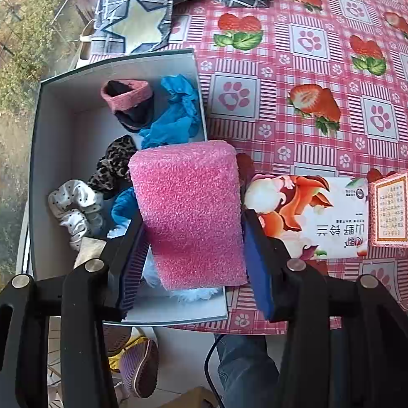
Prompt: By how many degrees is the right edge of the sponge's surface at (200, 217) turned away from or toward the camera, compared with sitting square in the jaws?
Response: toward by 2 degrees

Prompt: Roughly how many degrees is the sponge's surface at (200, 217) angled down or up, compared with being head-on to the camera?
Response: down by 24 degrees

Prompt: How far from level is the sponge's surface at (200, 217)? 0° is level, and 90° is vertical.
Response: 26 degrees

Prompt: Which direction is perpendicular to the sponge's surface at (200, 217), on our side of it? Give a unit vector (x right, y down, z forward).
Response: [0.02, 0.36, -0.93]

